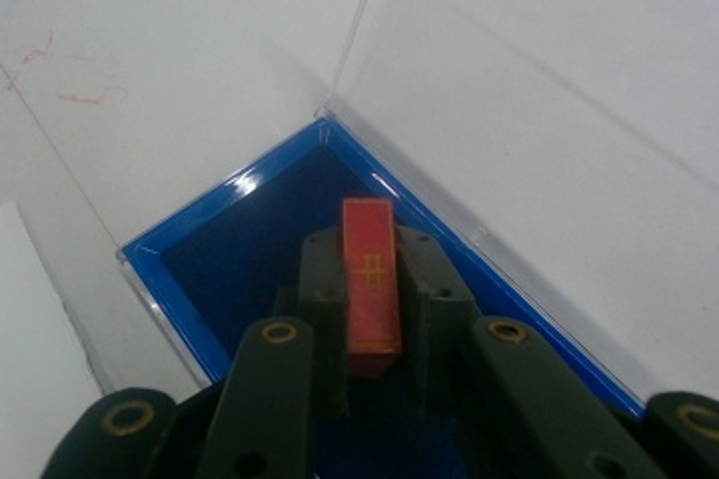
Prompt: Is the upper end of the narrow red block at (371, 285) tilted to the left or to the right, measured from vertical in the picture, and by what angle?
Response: to the left by 3 deg

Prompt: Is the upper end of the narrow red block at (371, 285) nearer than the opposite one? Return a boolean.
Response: false

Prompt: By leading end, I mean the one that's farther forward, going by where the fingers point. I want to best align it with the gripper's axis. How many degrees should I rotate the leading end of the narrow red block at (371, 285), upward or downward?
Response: turn it downward by 45 deg

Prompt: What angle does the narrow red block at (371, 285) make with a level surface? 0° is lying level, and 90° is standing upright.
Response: 2 deg

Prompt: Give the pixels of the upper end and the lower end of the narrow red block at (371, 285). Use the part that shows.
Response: (366, 197) and (377, 376)

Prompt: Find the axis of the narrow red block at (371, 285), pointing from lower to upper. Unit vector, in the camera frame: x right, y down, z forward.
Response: x=-0.04, y=-0.89, z=0.45

